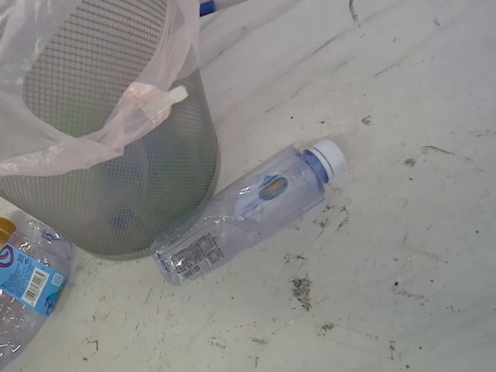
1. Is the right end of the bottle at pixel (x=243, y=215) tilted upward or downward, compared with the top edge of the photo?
Up.
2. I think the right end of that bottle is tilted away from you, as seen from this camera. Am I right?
Yes.
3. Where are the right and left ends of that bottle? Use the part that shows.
(x=341, y=151) and (x=160, y=270)
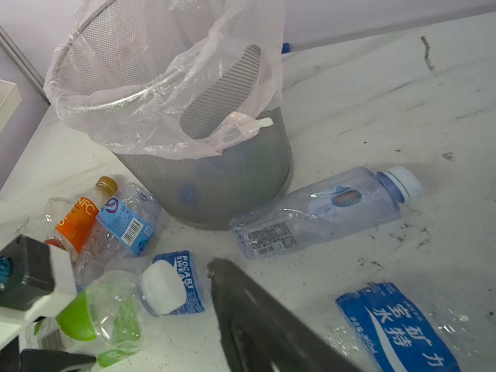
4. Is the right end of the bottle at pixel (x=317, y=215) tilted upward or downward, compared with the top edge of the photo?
Up.
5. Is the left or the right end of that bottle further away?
Right.
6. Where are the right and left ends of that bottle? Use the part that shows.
(x=416, y=178) and (x=238, y=244)
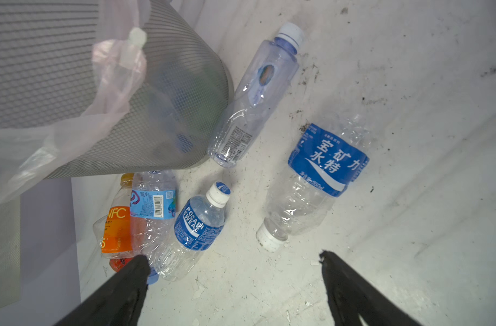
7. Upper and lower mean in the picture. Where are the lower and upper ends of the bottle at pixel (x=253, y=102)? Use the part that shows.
(x=218, y=163) and (x=296, y=25)
